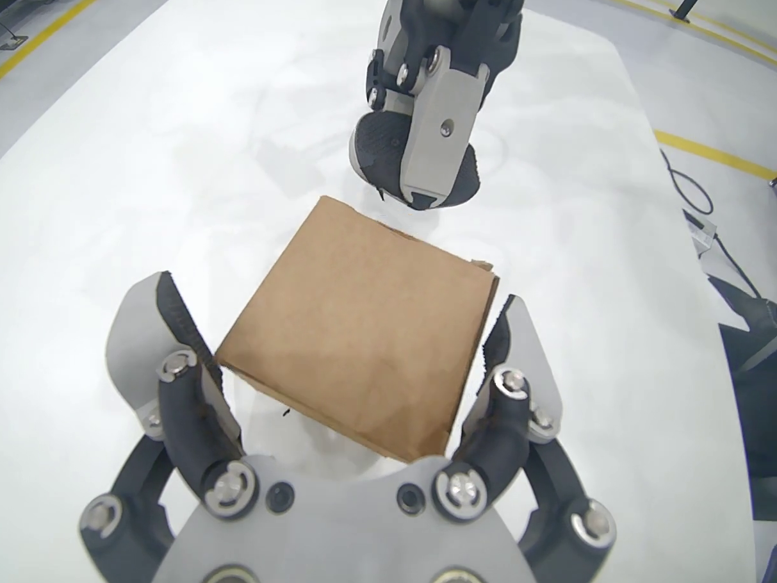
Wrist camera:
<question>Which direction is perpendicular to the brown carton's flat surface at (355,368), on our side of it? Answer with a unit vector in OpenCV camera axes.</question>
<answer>[0.28, -0.24, -0.93]</answer>
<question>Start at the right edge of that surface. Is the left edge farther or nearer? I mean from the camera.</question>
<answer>nearer</answer>
